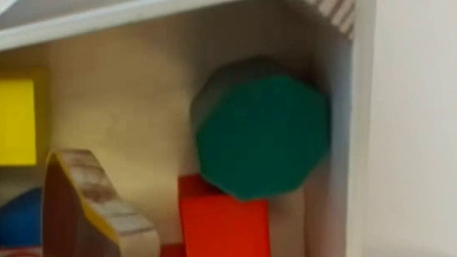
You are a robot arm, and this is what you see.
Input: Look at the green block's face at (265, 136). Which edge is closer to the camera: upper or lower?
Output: Upper.
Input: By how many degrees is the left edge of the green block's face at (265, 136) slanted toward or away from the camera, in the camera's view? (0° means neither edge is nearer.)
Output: 12° toward.
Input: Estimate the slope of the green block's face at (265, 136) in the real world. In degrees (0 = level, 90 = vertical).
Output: 2°.
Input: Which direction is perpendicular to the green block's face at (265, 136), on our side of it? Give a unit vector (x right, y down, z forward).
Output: (0.15, 0.28, -0.95)
